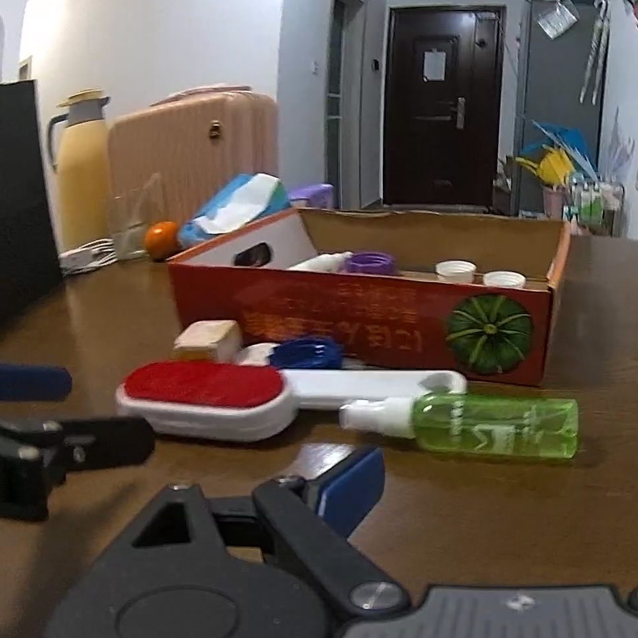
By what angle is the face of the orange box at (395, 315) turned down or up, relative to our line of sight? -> down by 25°
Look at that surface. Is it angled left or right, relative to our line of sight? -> left
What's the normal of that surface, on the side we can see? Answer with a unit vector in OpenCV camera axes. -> [-0.49, 0.40, -0.78]
